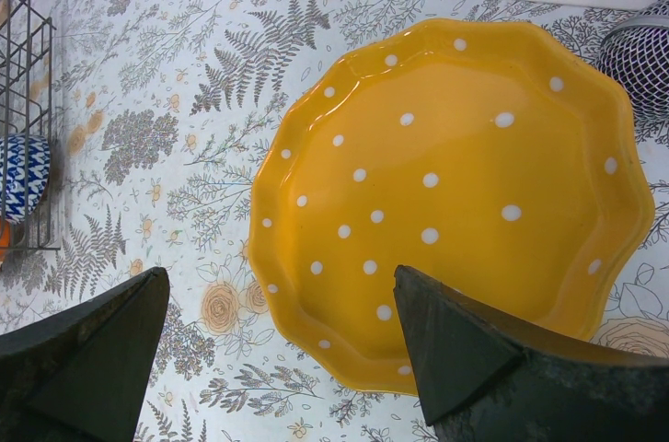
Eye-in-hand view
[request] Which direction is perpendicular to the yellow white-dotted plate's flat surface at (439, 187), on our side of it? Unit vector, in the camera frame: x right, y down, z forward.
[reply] [-0.51, -0.23, -0.83]
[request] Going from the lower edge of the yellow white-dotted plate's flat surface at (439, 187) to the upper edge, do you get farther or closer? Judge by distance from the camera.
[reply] farther
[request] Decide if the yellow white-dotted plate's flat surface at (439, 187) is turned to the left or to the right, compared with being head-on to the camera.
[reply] left
